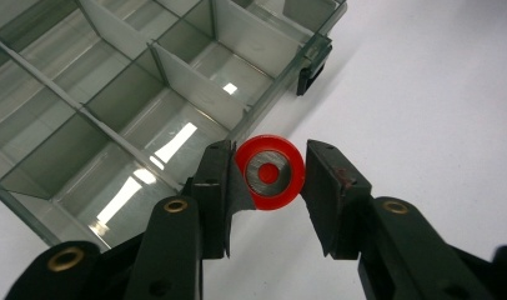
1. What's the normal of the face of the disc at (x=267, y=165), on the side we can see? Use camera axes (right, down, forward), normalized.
[0.06, 0.00, -1.00]
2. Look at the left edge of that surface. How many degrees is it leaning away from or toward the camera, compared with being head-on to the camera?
7° toward
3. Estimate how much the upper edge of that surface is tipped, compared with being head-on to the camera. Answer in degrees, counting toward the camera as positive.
3
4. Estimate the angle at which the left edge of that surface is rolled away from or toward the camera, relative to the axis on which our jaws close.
1° toward
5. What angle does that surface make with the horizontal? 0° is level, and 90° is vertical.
19°
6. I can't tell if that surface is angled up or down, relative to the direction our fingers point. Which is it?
Up
